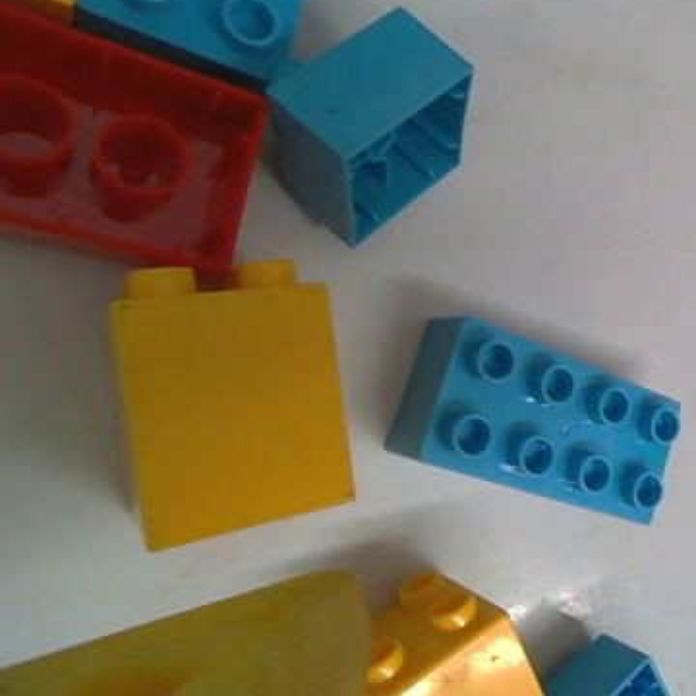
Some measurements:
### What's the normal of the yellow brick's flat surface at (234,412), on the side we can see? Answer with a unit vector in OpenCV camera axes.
[0.29, -0.02, -0.96]

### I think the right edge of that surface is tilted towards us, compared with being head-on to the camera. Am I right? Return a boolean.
false

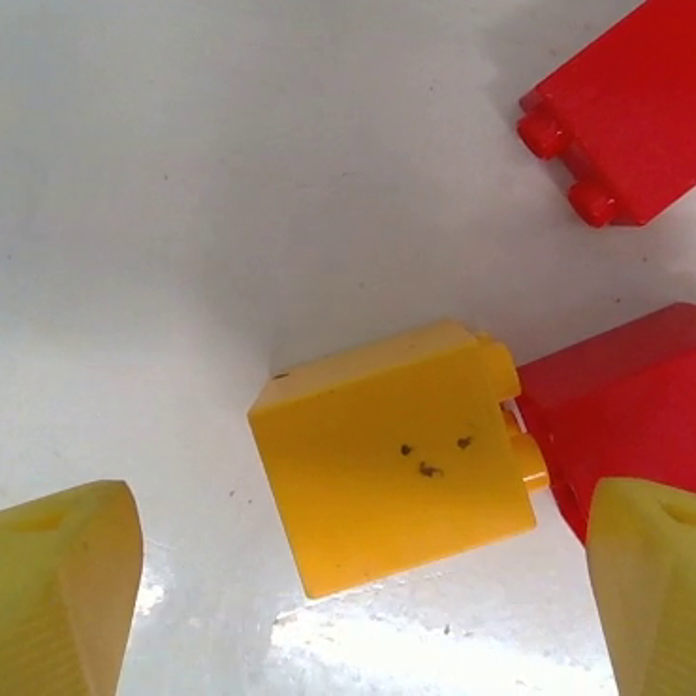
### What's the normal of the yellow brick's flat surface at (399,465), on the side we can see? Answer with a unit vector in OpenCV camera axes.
[-0.03, 0.16, -0.99]

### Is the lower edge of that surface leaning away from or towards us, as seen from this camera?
away from us

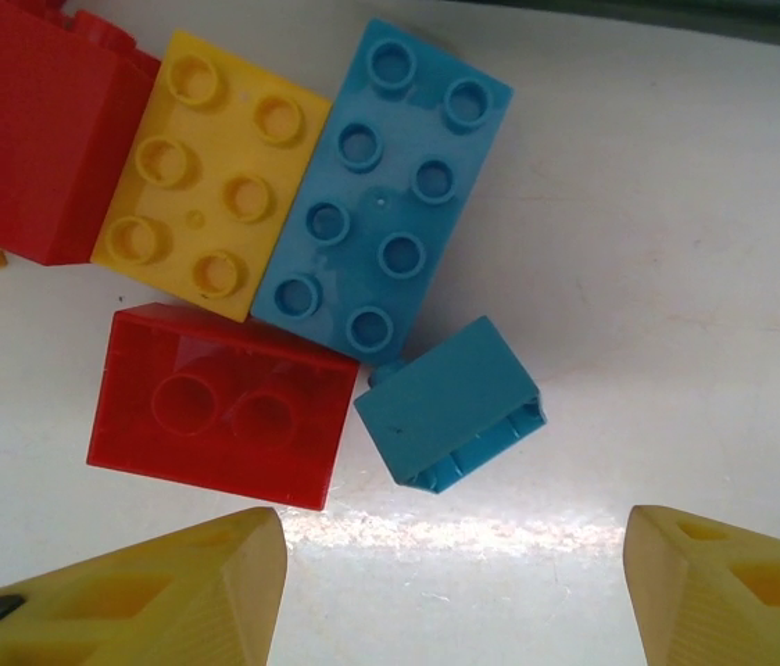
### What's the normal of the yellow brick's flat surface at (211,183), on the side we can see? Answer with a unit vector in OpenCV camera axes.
[0.03, 0.17, -0.99]

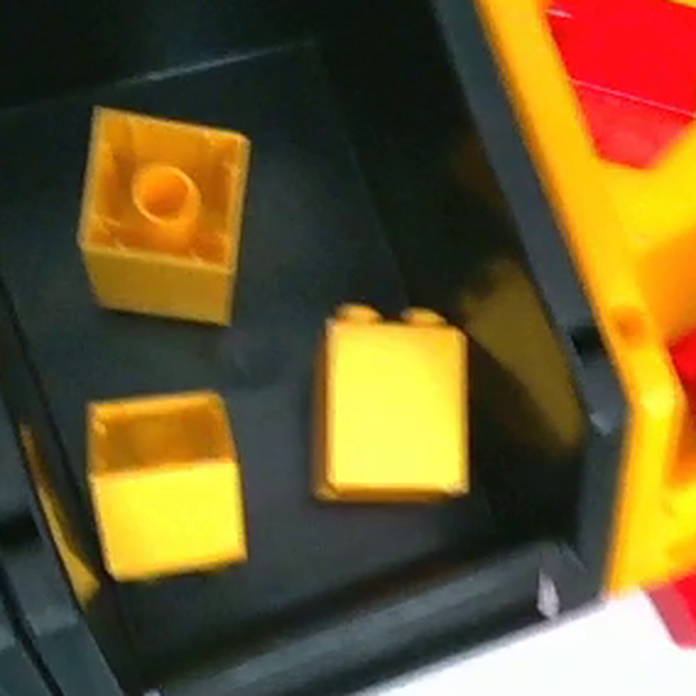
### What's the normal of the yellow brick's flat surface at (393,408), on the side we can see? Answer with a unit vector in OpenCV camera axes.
[0.14, -0.24, -0.96]

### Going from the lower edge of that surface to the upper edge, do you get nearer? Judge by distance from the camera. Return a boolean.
false

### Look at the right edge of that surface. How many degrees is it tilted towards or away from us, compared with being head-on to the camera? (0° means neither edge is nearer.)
away from us by 11 degrees

